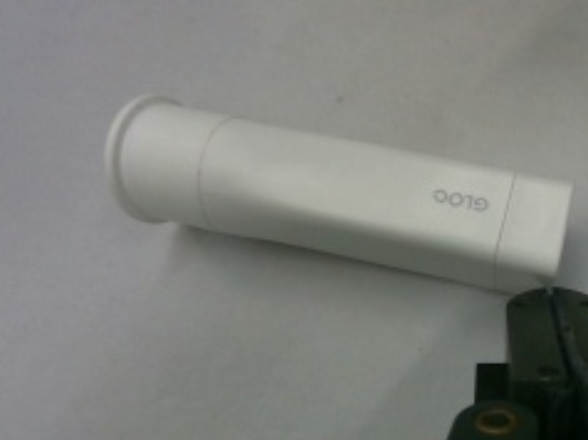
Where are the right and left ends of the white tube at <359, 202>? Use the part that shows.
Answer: <562, 244> and <107, 151>
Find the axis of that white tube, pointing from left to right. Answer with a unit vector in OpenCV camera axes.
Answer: x=0.89, y=0.17, z=-0.43
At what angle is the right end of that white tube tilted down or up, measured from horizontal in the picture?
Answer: Down by 12 deg.
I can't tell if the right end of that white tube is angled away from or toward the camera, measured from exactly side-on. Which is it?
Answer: Toward.
